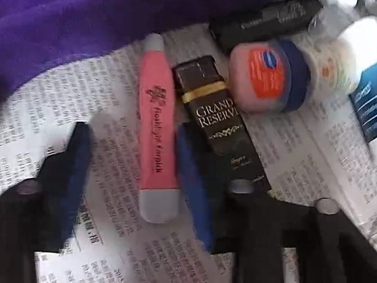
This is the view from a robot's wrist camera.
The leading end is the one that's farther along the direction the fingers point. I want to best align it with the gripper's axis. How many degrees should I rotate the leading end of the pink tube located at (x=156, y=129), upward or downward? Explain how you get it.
Ends: upper (x=153, y=34); lower (x=158, y=223)
Axis, lower to upper (right, down, forward): x=-0.06, y=-0.97, z=0.23
Fingers: x=-0.18, y=-0.53, z=0.83
Result: turn it down by 44 deg
